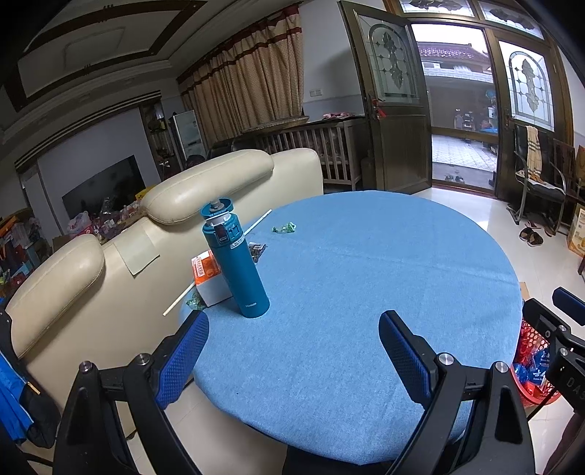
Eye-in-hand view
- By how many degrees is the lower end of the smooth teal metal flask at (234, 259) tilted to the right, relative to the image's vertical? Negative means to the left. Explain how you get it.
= Ends: lower (258, 316); upper (212, 201)
Result: 22
